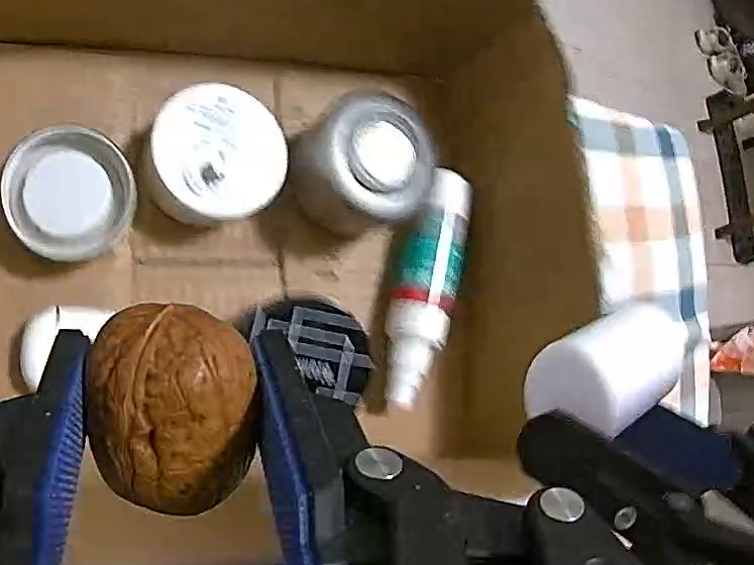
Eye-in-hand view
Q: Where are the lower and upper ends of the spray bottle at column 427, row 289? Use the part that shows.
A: column 396, row 407 and column 451, row 170
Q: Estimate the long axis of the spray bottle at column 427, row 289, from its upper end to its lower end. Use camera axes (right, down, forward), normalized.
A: [-0.23, 0.96, -0.14]
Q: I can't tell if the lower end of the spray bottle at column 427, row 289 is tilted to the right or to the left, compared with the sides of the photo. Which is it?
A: To the left.
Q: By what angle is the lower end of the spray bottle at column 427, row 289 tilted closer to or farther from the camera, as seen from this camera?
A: Closer to the camera by 9 deg.
